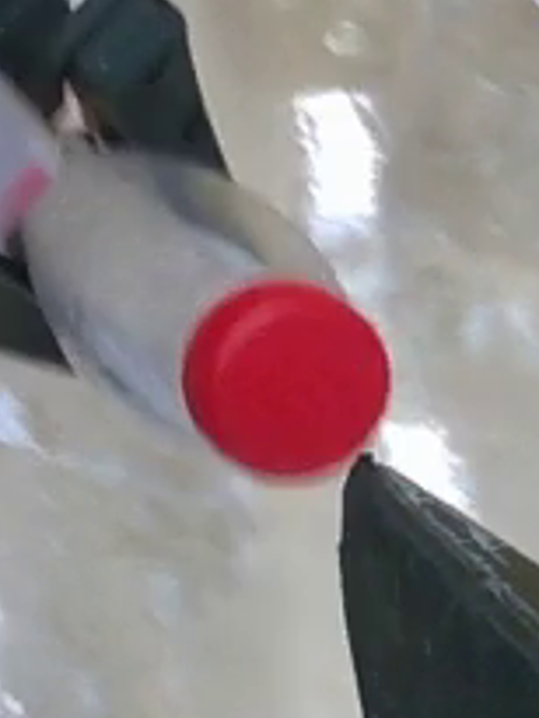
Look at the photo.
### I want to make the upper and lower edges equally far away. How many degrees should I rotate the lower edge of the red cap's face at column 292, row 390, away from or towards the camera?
Turn it towards the camera by 15 deg.

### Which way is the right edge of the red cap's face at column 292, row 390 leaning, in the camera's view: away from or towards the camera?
Away.

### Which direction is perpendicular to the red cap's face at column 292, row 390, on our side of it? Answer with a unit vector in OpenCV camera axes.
x=0.23, y=0.23, z=-0.95

